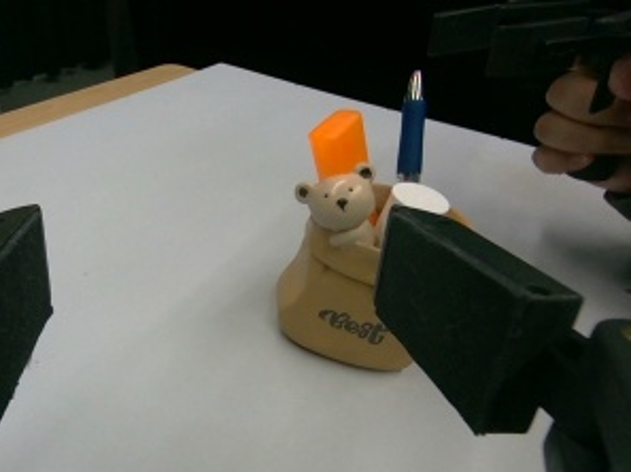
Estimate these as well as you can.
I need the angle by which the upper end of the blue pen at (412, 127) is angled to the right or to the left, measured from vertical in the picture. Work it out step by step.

Ends: upper (417, 71); lower (408, 181)
Result: 5 deg to the right

